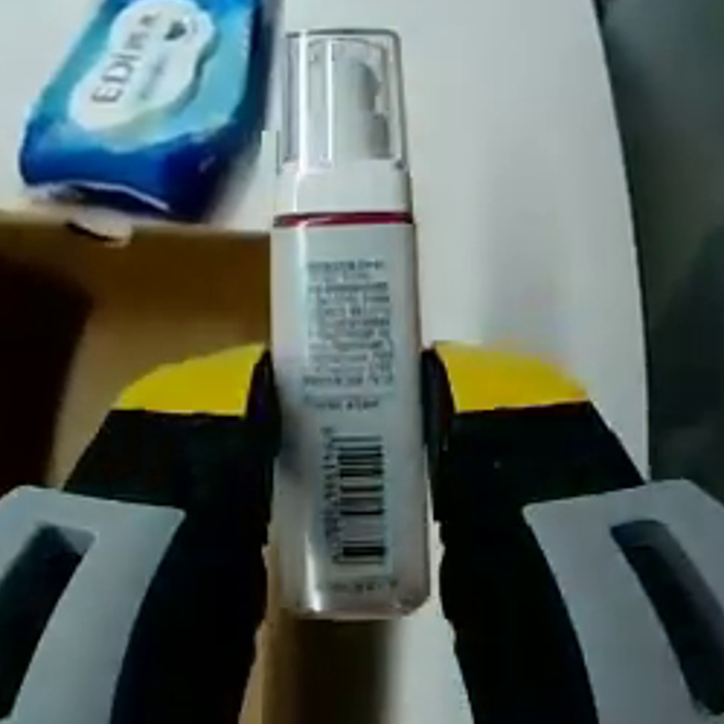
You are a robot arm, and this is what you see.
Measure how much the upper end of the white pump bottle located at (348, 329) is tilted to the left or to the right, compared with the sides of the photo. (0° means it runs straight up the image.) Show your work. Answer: Ends: upper (343, 30); lower (355, 621)
Result: 1° to the left
